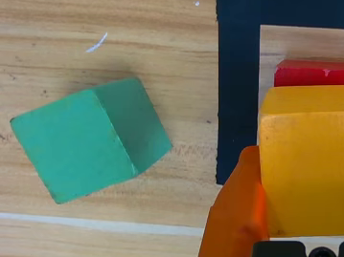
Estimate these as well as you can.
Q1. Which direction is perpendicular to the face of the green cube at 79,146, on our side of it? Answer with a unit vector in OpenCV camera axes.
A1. x=-0.34, y=0.23, z=-0.91

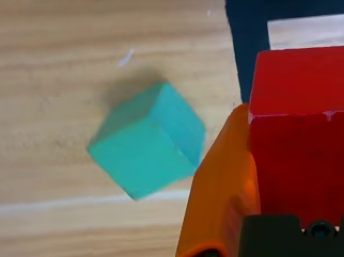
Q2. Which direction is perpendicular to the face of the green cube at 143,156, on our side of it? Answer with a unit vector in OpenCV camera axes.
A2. x=-0.18, y=0.53, z=-0.83

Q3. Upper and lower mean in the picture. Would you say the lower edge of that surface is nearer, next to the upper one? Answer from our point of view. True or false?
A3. False.

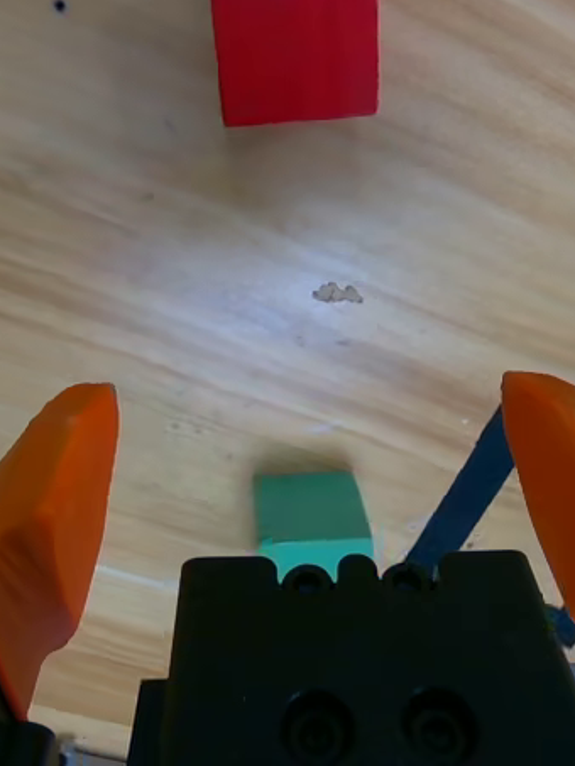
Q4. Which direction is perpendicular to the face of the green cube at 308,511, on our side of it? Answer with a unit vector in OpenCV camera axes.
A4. x=-0.02, y=-0.90, z=-0.44

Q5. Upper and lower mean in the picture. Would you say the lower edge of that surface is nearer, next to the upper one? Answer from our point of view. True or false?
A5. True.

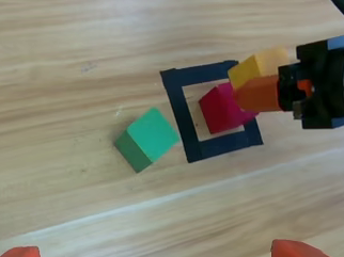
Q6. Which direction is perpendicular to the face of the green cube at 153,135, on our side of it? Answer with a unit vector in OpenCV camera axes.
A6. x=0.40, y=-0.34, z=-0.85

